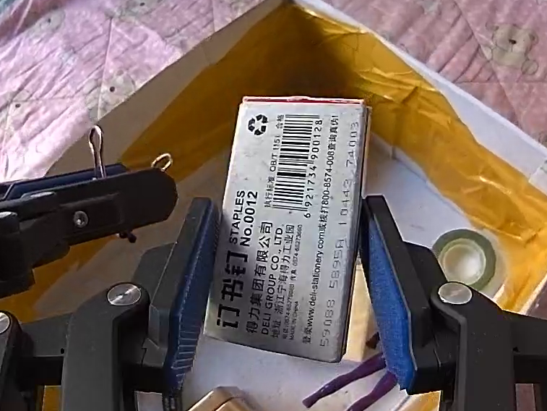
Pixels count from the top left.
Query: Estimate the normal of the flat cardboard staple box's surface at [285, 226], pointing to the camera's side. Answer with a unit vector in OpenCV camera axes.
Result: (-0.32, -0.17, -0.93)
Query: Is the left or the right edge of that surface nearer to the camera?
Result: the right edge
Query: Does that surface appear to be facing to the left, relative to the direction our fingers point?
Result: yes
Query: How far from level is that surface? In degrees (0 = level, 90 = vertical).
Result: 15 deg
